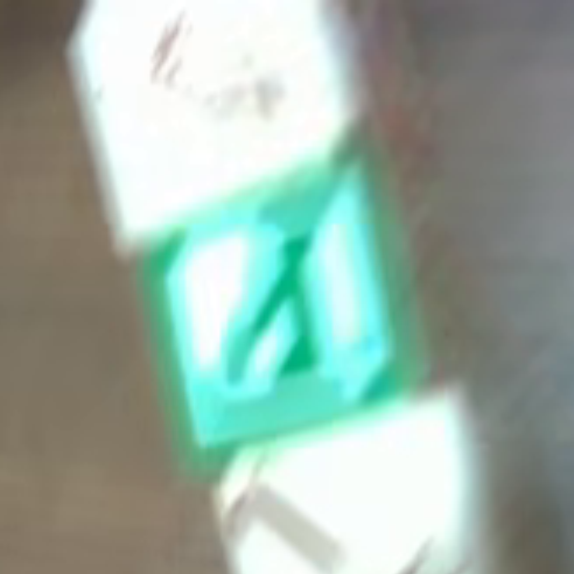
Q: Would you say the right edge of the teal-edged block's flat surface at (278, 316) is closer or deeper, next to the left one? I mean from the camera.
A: Closer
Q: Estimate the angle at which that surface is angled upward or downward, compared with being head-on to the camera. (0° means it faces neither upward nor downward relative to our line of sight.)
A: 7° upward
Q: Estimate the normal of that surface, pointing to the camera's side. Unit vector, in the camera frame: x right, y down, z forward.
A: [-0.35, -0.13, -0.93]
